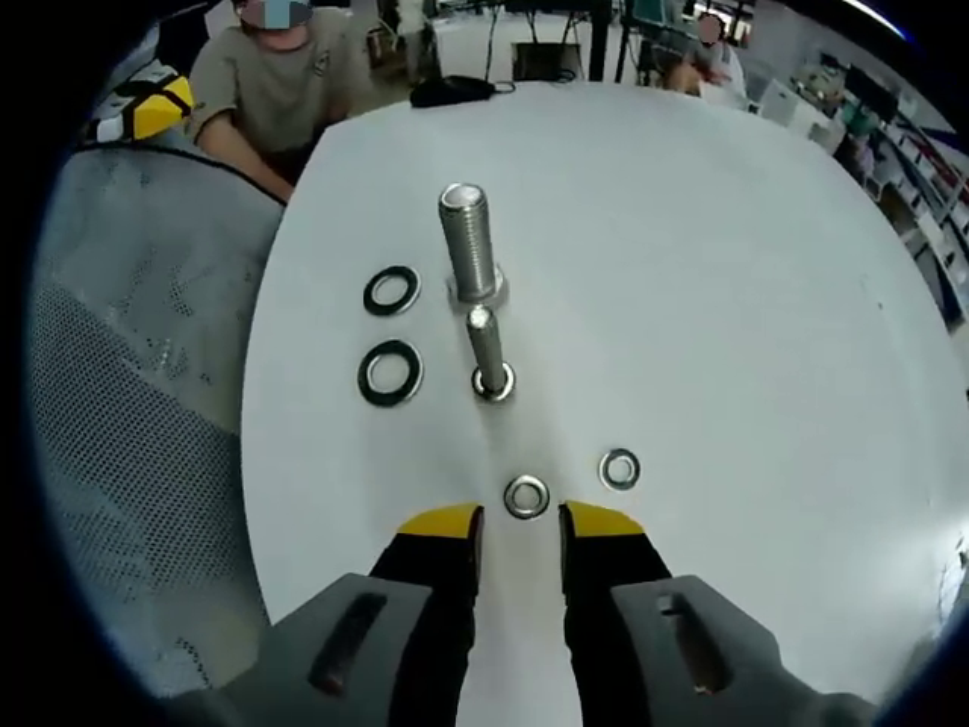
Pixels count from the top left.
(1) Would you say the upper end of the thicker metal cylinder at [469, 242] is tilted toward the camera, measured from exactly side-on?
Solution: yes
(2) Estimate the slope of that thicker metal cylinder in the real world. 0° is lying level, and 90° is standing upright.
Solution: 87 degrees
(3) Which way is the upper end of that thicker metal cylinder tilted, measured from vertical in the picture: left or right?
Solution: left
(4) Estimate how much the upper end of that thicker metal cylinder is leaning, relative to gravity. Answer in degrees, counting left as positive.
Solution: 1
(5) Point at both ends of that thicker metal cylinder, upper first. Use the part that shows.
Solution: [457, 183] and [481, 301]
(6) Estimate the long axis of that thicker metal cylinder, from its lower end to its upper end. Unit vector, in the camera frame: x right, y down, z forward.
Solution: x=-0.13, y=-0.46, z=-0.88
